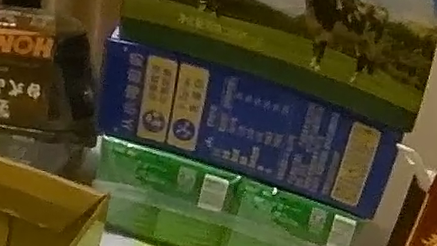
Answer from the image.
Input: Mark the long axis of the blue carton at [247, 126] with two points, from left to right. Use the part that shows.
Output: [99, 79] and [389, 186]
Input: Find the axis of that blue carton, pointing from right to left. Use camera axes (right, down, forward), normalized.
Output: x=-0.96, y=-0.27, z=-0.07
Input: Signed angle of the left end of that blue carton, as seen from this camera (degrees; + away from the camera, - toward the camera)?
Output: -7
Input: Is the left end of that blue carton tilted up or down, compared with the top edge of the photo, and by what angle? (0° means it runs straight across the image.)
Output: up by 20 degrees
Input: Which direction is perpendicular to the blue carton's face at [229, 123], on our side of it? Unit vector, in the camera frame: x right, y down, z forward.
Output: x=-0.03, y=0.35, z=-0.93
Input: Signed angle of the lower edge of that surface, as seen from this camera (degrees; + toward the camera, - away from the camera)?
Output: -21
